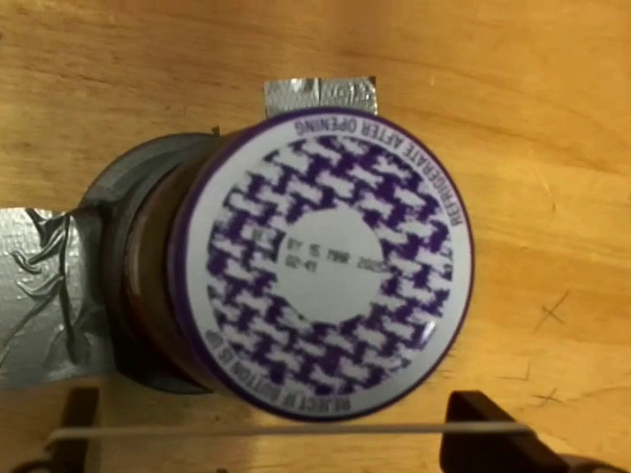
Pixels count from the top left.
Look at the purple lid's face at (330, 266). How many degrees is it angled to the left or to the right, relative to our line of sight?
right by 24 deg
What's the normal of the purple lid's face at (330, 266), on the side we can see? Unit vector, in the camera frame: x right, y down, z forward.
[0.38, -0.02, -0.92]
